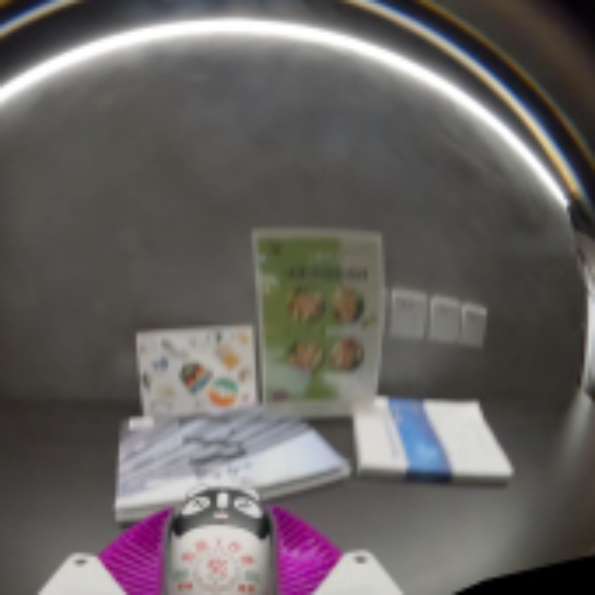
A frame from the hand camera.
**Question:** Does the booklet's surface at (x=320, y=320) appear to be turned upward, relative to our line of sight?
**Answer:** no

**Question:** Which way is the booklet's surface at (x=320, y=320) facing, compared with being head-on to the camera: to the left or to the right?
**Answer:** to the right

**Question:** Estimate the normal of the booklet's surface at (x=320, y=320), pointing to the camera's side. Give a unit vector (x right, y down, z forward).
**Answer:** (0.15, 0.11, -0.98)

